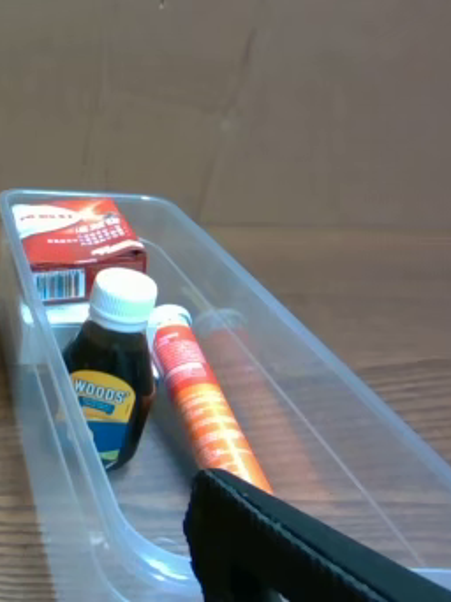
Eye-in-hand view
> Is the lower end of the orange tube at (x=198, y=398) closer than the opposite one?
yes
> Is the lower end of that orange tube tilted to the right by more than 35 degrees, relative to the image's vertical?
no
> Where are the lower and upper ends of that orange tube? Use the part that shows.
(x=248, y=498) and (x=154, y=309)
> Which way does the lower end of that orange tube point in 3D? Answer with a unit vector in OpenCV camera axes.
[0.38, 0.67, -0.63]
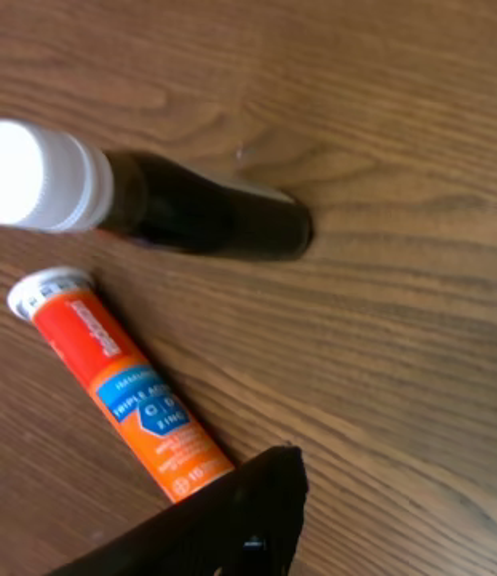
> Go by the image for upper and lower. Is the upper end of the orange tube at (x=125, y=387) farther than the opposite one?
yes
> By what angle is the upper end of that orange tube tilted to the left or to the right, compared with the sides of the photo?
37 degrees left
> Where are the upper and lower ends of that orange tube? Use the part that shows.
(x=37, y=273) and (x=203, y=491)
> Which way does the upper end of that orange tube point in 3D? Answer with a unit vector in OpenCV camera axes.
[-0.54, -0.70, 0.46]
